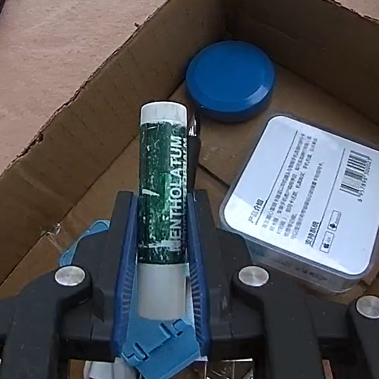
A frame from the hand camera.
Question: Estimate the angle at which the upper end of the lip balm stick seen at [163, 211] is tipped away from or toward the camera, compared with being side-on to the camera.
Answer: away from the camera by 4 degrees

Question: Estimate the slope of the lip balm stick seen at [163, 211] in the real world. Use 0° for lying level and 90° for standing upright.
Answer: 9 degrees

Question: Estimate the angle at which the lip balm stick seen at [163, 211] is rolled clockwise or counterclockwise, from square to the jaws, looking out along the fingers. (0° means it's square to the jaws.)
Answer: clockwise by 1 degree

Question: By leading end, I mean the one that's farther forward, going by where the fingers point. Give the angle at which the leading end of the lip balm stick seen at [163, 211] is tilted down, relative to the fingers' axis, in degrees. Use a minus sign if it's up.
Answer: -55

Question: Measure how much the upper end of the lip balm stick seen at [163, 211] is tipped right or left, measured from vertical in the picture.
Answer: right by 1 degree

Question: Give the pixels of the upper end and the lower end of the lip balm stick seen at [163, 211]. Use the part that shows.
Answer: [165, 101] and [161, 319]

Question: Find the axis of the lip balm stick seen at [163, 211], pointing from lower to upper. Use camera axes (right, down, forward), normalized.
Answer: [0.00, -0.99, 0.12]

